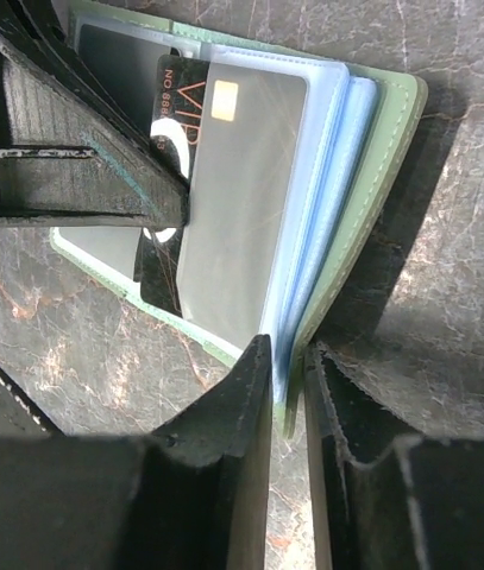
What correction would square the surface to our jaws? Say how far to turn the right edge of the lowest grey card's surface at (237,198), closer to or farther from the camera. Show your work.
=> Normal (right, down, forward): (-0.68, 0.14, -0.72)
Line between the fingertips: (0.99, 0.00, -0.10)
Result: Turn it 37° farther from the camera
